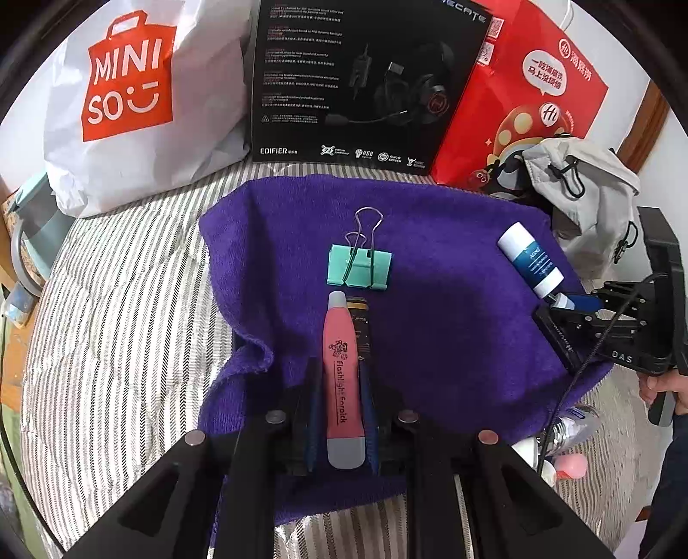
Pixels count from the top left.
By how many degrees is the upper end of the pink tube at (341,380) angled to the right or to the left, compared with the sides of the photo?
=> 3° left.
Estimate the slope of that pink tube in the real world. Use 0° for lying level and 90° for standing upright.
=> 0°.
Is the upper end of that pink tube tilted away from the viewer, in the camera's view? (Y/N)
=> Y
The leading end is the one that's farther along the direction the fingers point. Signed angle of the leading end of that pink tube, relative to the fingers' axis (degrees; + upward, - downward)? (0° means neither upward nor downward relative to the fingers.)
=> 45
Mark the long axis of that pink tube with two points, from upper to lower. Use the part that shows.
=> (336,291) and (347,469)
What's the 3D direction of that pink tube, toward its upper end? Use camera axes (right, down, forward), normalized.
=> x=-0.06, y=-0.83, z=0.55
